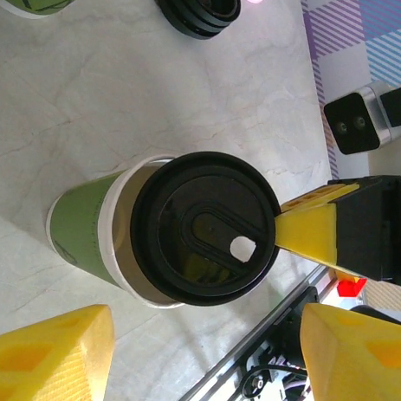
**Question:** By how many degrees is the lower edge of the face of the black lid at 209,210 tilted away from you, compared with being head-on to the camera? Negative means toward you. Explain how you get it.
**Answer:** Normal (right, down, forward): x=0.31, y=-0.04, z=-0.95
Result: -1

